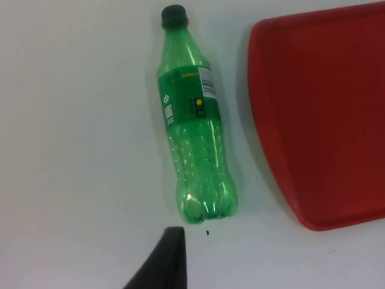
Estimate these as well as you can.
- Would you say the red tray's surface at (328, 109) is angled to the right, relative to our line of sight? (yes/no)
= Yes.
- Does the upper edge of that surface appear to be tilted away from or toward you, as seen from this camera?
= Away.
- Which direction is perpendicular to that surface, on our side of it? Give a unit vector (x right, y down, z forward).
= [0.07, -0.29, -0.95]
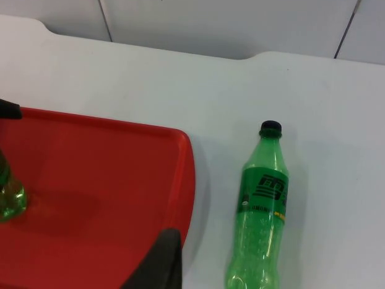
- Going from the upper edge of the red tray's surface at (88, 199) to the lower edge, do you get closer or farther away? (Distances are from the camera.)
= Closer.
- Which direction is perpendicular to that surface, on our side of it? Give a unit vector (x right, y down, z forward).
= [-0.04, -0.49, -0.87]
